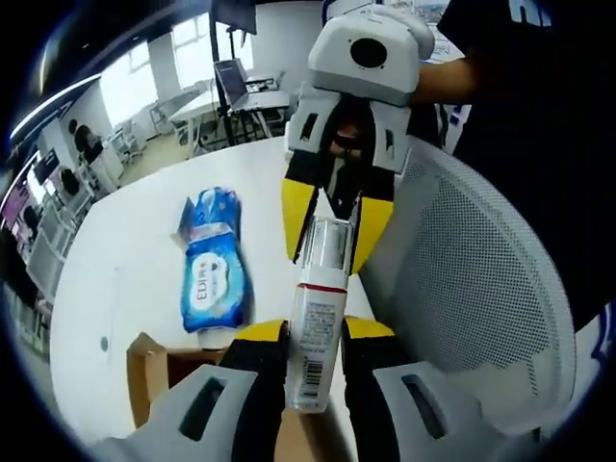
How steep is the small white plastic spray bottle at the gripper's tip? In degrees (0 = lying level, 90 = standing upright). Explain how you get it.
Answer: Ends: upper <331, 218>; lower <302, 412>
Axis, lower to upper (right, down, forward): x=0.16, y=-0.92, z=0.35
Up: x=-0.07, y=-0.64, z=-0.77
Result: 18°
